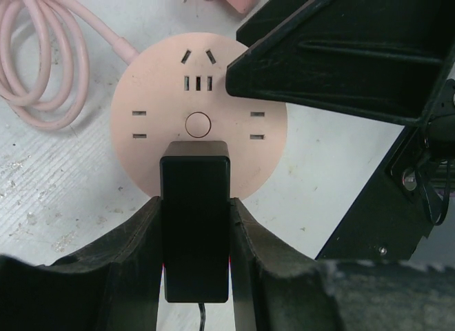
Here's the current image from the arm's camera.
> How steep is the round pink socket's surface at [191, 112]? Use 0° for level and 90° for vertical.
26 degrees.
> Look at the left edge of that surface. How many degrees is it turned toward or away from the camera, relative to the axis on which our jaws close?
2 degrees away from the camera.
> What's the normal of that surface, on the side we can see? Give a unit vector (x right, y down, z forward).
(0.03, 0.19, -0.98)
